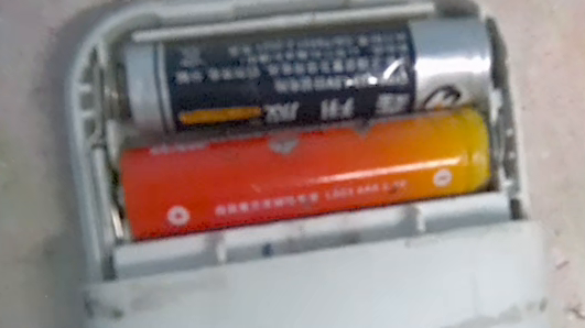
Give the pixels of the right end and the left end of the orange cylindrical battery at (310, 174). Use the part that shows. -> (490, 148) and (122, 201)
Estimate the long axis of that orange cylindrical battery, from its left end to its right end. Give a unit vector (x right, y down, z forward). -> [0.99, -0.14, 0.00]
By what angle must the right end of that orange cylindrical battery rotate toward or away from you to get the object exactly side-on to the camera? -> turn it 1 deg toward me
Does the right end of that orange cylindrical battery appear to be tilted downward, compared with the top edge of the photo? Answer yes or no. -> no
